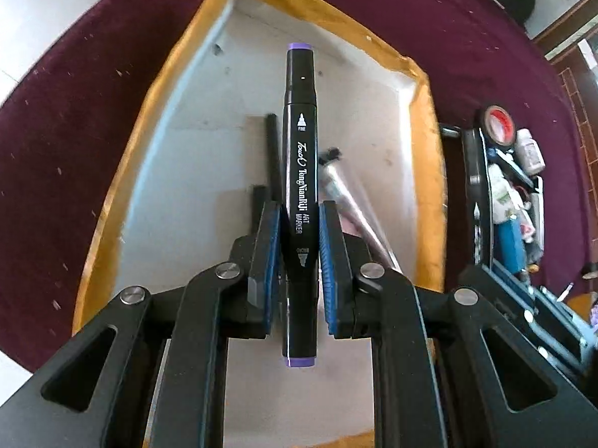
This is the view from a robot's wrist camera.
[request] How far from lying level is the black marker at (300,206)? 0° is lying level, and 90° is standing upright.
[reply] 5 degrees.
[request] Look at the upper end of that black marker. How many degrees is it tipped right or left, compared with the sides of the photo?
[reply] 0 degrees.
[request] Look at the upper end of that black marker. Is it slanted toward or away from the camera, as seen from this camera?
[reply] Away from the camera.
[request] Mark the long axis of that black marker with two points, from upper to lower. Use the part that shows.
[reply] (300,43) and (299,367)
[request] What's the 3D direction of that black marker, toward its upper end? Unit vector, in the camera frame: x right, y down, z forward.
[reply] [0.00, -1.00, 0.10]
